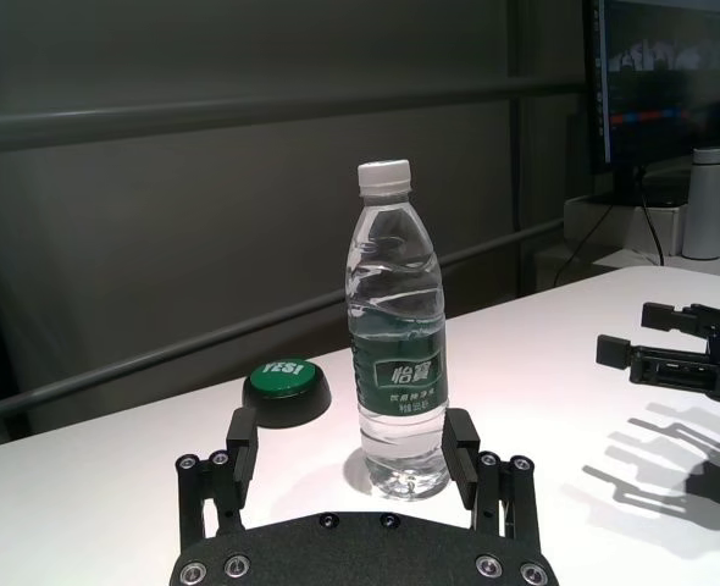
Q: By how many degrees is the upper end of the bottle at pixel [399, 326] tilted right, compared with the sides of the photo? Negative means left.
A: -4
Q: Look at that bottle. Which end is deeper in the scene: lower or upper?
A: Lower
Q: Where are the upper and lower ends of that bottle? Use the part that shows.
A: [387, 161] and [410, 499]
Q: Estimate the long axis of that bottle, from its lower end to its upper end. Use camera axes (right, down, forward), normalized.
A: x=-0.08, y=-0.98, z=-0.18
